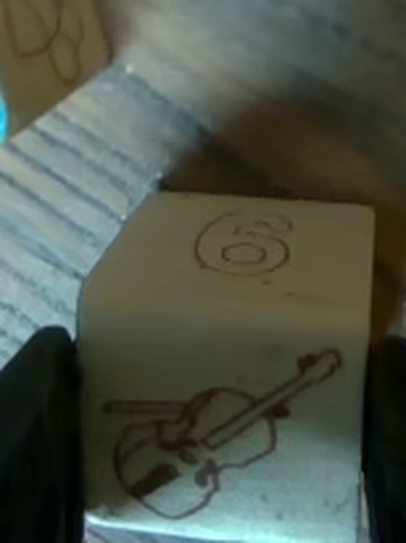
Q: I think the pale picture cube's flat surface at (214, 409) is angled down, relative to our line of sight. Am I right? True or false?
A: True.
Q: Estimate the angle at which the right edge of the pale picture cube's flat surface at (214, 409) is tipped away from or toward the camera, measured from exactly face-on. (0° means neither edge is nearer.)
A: Toward the camera by 6 degrees.
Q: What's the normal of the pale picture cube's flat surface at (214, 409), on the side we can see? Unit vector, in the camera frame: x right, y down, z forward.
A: x=-0.11, y=0.37, z=-0.92
